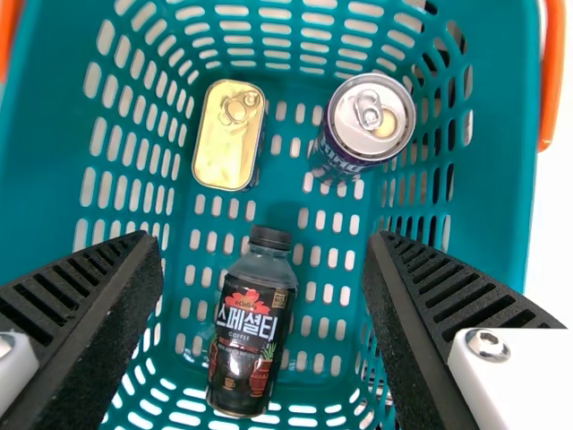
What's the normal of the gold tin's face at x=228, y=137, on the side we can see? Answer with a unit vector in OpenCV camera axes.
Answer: [-0.02, -0.05, -1.00]
